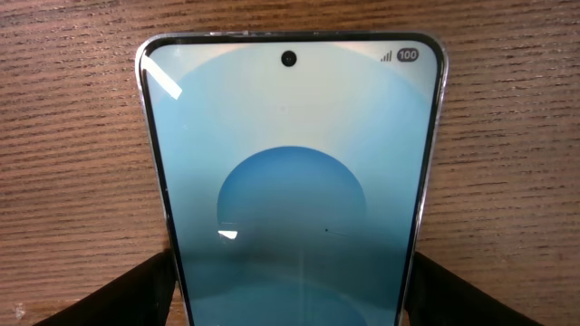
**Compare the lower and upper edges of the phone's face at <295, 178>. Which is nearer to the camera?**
Upper.

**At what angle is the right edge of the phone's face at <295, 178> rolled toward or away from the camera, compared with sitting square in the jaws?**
0°.

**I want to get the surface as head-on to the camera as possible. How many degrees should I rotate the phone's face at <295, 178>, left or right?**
Turn it 1° left.

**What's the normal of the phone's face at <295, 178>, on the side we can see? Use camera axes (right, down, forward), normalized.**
[-0.01, 0.35, -0.94]

